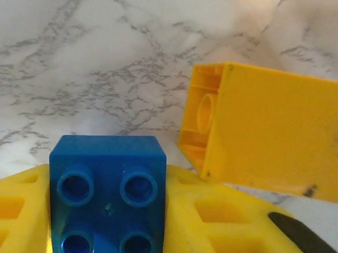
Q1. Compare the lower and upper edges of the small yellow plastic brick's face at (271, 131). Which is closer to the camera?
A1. Upper

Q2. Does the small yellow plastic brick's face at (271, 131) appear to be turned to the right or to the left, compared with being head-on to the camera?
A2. Right

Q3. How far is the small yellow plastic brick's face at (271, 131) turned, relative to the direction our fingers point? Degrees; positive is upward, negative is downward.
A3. 25

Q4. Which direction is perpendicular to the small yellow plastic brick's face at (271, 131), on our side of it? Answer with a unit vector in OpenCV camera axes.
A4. [0.18, 0.19, -0.97]

